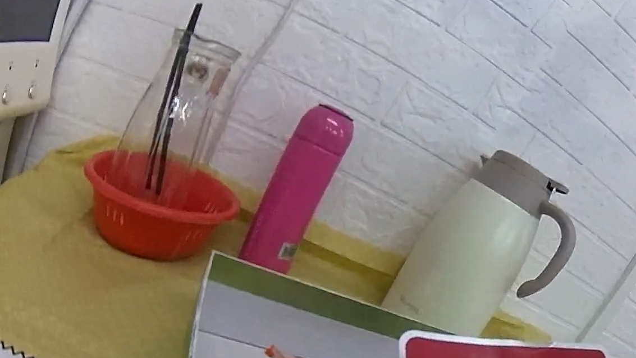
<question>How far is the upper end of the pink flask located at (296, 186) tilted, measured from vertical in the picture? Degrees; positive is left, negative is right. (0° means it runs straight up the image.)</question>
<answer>-23</answer>
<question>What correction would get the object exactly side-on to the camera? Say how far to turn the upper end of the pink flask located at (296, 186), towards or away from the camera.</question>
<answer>turn it away from the camera by 9 degrees</answer>
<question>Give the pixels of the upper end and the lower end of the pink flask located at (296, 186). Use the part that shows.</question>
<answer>(333, 107) and (265, 268)</answer>
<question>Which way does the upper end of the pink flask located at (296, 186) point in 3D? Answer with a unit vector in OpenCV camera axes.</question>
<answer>x=0.39, y=-0.91, z=-0.12</answer>
